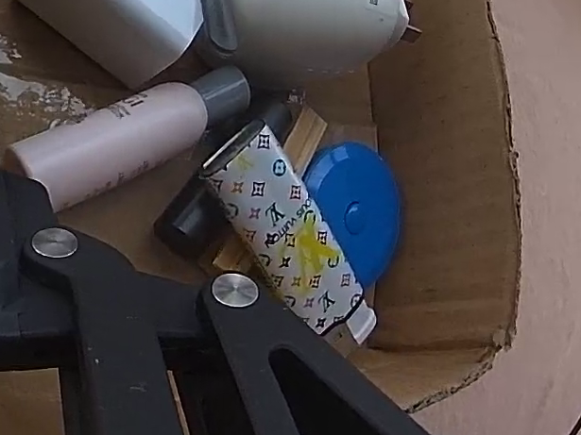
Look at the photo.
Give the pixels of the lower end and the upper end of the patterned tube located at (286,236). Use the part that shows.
(343,329) and (223,143)
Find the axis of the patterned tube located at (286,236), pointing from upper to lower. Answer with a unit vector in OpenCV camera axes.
x=0.51, y=0.72, z=0.47
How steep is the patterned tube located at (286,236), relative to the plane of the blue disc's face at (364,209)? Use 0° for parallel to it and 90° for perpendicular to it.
6 deg
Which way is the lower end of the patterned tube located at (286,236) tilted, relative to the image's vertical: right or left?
right
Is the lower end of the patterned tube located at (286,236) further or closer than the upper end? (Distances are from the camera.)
further
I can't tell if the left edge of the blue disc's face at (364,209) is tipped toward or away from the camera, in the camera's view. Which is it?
toward the camera
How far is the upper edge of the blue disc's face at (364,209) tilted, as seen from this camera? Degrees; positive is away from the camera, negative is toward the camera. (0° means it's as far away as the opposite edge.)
7
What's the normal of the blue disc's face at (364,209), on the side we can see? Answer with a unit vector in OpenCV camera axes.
x=0.62, y=-0.07, z=-0.78
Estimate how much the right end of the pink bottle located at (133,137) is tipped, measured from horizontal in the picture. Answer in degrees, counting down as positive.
-24
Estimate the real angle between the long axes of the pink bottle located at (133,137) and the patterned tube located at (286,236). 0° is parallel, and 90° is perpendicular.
72 deg
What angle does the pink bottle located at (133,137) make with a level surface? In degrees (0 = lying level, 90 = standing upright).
3 deg
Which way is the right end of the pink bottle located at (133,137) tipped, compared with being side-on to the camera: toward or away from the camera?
away from the camera
